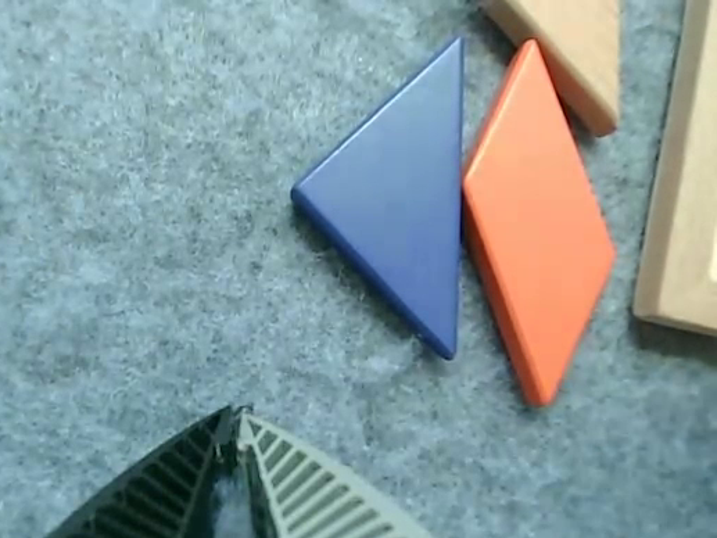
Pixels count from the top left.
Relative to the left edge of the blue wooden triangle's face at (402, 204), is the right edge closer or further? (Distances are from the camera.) further
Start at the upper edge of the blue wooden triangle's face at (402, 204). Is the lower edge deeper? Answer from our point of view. no
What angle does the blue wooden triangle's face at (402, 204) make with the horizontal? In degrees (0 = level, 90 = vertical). 3°
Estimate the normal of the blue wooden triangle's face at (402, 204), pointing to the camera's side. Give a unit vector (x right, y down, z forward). x=0.20, y=-0.09, z=-0.98
